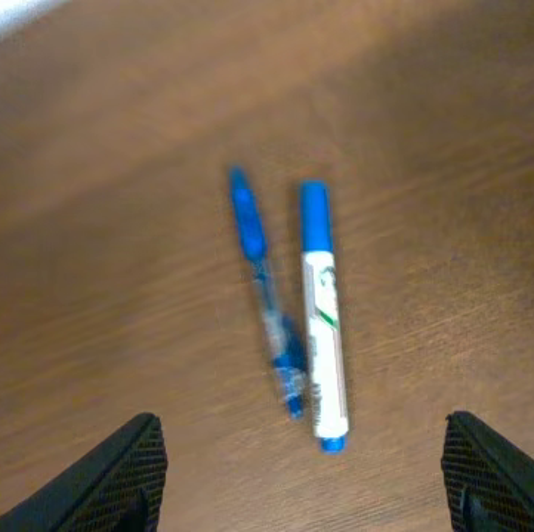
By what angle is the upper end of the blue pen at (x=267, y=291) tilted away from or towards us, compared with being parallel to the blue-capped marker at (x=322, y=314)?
away from us by 2 deg
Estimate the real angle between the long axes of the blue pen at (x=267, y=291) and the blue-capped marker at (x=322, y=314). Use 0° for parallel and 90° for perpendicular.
12 deg
